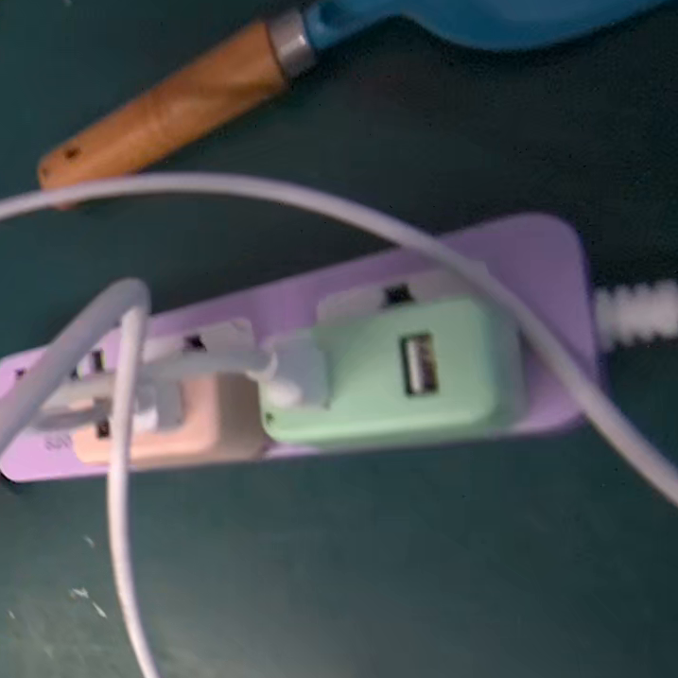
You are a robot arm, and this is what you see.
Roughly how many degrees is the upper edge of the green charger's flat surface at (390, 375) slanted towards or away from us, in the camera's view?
Away by 3°.

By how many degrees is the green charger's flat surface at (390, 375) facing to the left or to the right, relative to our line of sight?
Left by 6°.

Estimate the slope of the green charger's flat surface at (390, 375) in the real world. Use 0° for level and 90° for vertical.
4°.

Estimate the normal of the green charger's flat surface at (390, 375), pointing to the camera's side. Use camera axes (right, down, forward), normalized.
(-0.14, -0.09, -0.99)

